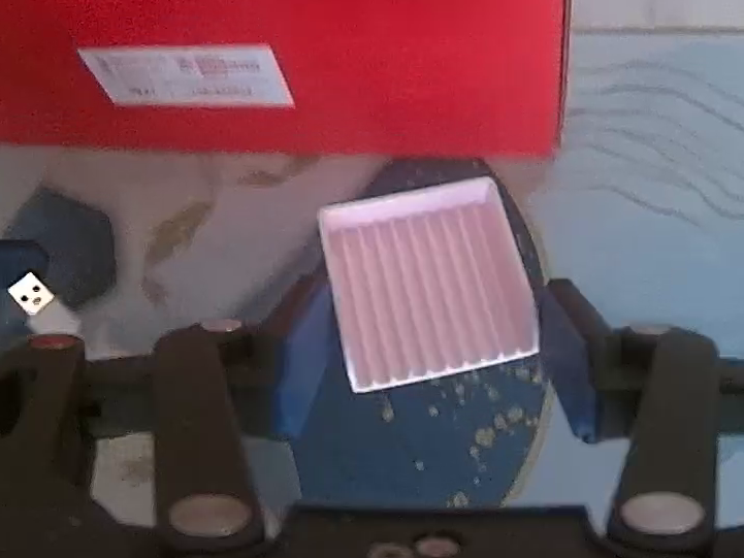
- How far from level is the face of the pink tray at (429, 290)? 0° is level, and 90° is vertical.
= 8°
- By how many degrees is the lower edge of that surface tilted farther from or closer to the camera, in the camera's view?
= 17° closer
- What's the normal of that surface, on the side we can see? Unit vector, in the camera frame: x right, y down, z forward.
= x=-0.09, y=-0.31, z=-0.95
